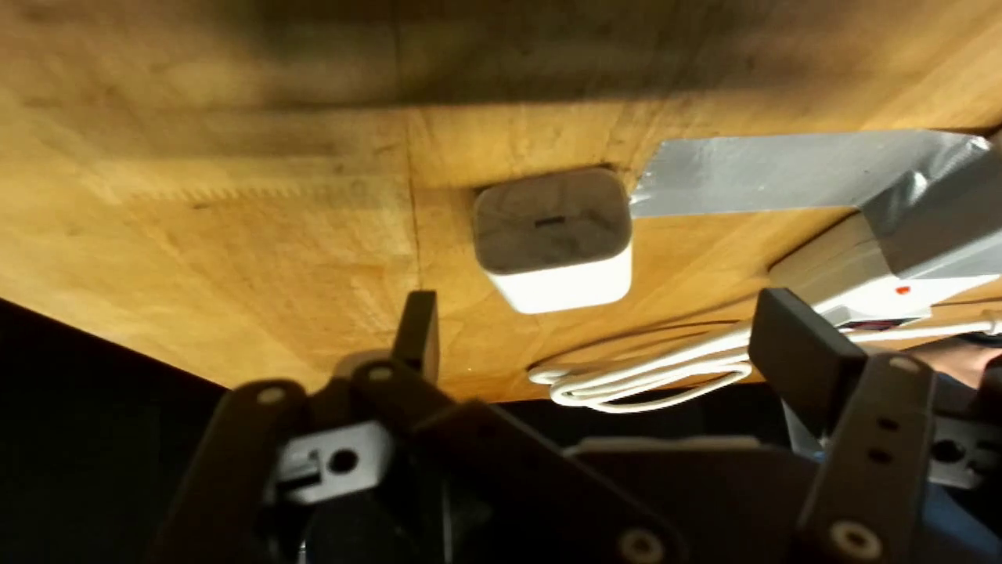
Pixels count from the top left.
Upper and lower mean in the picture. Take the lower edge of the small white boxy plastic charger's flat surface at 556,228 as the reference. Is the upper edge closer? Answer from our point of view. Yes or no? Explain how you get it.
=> Normal (right, down, forward): (-0.23, -0.24, -0.94)
Result: no
